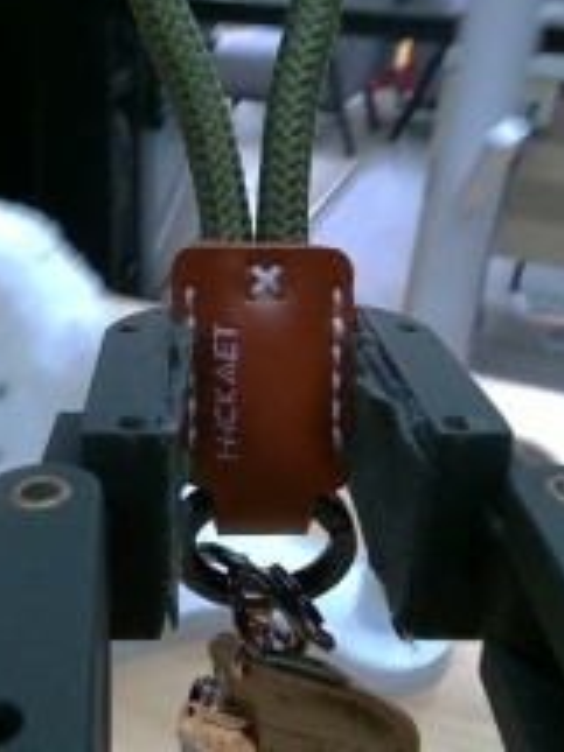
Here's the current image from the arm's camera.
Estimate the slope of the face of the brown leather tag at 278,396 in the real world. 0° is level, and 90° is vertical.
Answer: 65°
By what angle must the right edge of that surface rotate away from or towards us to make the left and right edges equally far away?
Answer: turn it 5° towards us
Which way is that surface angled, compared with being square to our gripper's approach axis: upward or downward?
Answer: up
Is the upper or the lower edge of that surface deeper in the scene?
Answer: lower
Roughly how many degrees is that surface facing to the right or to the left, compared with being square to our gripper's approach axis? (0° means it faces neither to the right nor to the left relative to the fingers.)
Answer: 1° left
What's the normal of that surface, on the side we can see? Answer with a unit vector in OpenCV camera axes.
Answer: [0.09, 0.14, -0.99]
